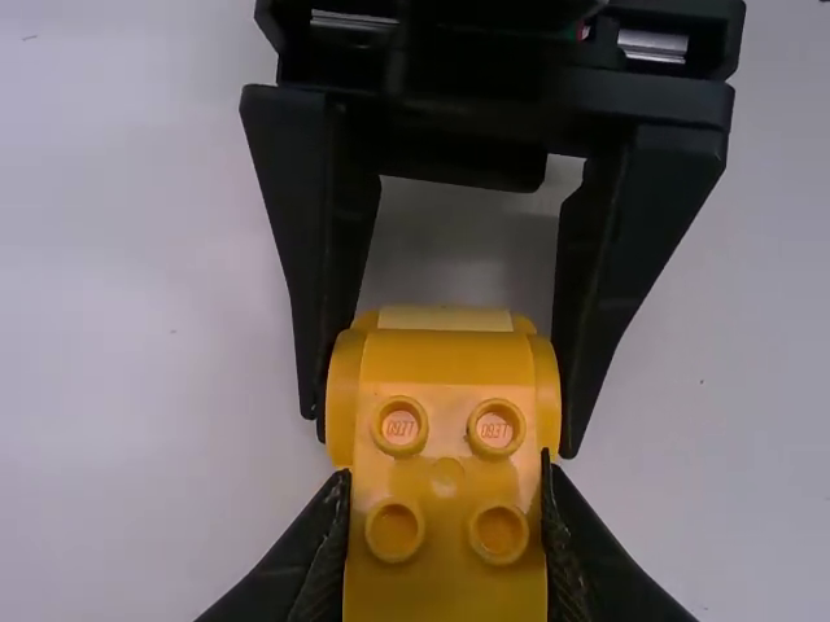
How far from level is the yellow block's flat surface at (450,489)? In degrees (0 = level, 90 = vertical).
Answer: 2°
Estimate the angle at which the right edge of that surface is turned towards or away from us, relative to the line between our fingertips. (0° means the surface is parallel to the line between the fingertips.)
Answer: 1° towards
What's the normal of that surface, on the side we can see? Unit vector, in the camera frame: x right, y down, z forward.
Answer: (-0.05, -0.41, -0.91)
